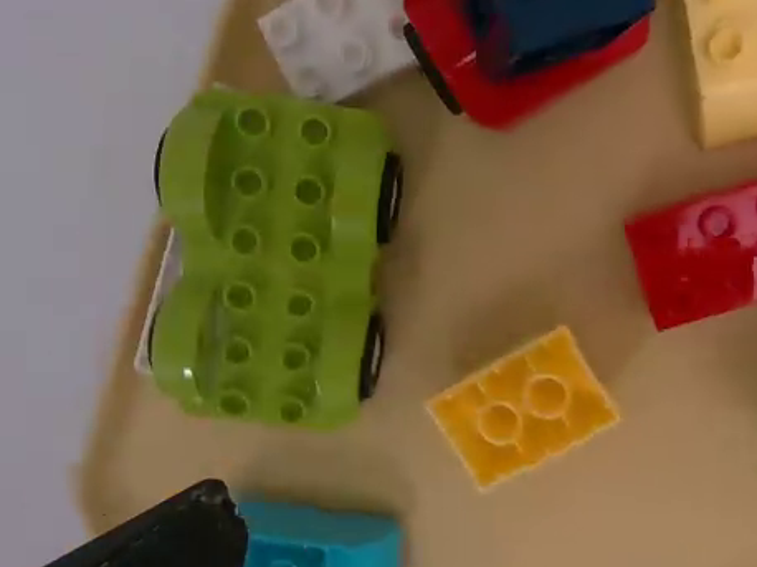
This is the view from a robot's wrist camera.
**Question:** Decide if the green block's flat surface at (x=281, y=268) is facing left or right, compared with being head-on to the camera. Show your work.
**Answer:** Normal (right, down, forward): [-0.16, 0.18, -0.97]
Result: left

